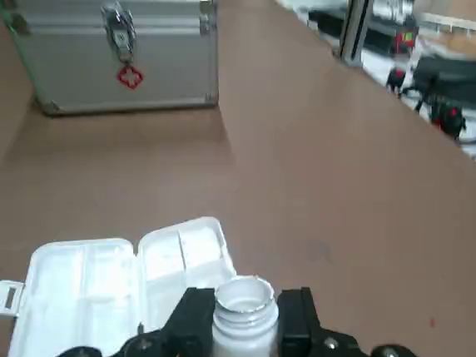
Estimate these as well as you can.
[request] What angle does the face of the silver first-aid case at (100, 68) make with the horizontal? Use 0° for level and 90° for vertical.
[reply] 89 degrees
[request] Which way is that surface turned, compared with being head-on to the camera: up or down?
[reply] down
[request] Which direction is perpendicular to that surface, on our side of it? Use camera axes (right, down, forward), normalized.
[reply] x=0.22, y=0.63, z=-0.75
